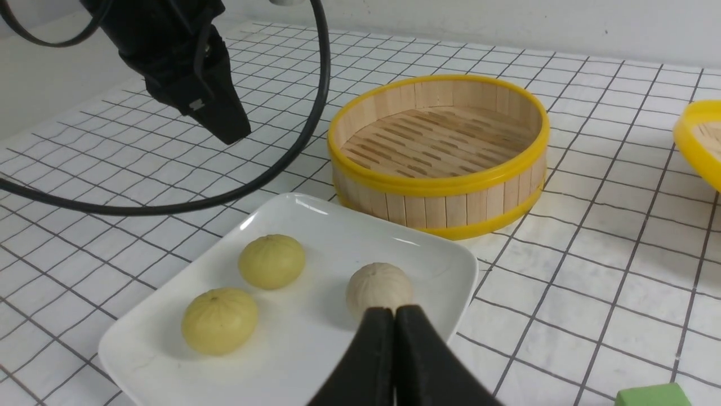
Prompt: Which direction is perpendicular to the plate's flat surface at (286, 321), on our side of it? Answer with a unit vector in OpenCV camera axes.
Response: (-0.14, -0.79, -0.59)

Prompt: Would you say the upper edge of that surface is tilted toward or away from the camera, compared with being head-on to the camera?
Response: away

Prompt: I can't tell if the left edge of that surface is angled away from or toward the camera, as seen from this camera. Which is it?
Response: away

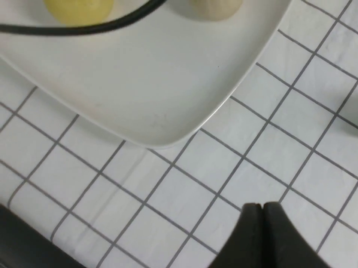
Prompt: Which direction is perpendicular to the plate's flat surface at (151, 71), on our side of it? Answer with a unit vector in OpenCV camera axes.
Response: (-0.18, -0.23, -0.96)

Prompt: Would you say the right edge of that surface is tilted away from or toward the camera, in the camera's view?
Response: toward

